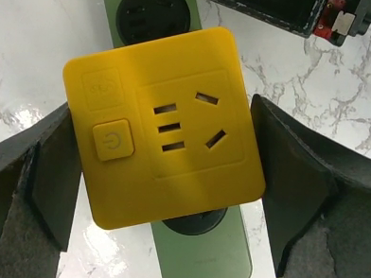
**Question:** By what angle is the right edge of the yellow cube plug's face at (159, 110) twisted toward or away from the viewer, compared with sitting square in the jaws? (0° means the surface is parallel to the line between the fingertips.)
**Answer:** toward the viewer by 1 deg

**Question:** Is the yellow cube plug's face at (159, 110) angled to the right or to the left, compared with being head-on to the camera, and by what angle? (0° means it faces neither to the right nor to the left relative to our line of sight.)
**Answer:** to the left by 4 deg

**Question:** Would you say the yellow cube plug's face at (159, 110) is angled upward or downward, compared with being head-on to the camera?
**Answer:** downward

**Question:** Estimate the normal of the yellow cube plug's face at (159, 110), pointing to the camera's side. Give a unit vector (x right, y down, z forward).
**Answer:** x=0.01, y=0.25, z=-0.97

